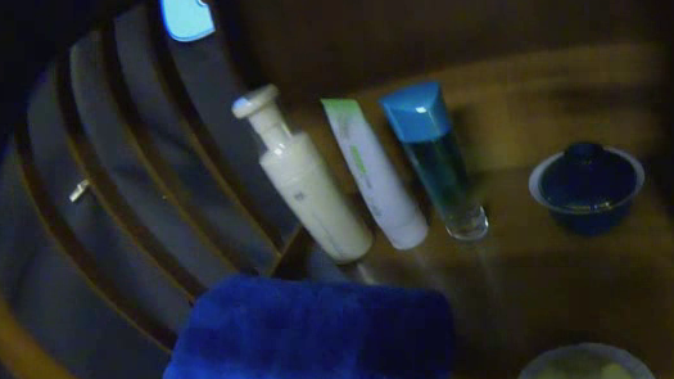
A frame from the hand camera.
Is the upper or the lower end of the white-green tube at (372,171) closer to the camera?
the upper end
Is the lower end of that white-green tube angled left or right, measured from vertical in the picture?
right
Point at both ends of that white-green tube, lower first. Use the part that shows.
(415,248) and (336,94)
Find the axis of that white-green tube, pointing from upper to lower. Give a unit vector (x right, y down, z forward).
(0.47, 0.80, 0.38)
